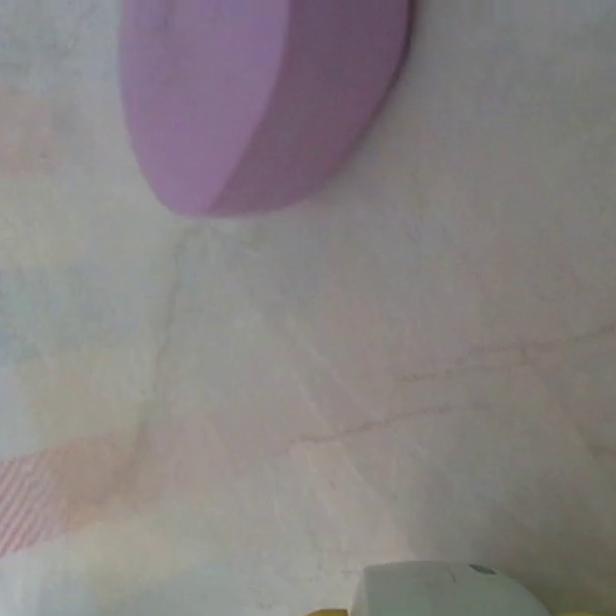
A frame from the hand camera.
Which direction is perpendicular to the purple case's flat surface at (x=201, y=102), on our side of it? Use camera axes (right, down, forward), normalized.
[-0.81, 0.20, -0.56]
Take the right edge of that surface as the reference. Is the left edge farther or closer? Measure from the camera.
Farther
